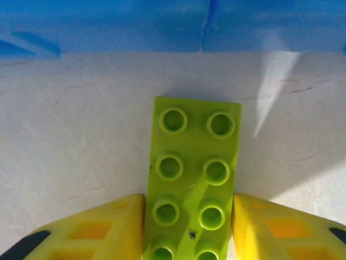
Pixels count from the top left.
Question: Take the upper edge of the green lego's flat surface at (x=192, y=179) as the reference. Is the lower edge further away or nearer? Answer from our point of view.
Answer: Further away.

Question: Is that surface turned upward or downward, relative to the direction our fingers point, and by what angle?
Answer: 24° up.

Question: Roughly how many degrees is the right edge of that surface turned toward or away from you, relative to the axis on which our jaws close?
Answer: 0°.

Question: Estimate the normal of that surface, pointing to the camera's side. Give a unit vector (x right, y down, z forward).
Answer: (-0.07, 0.09, -0.99)

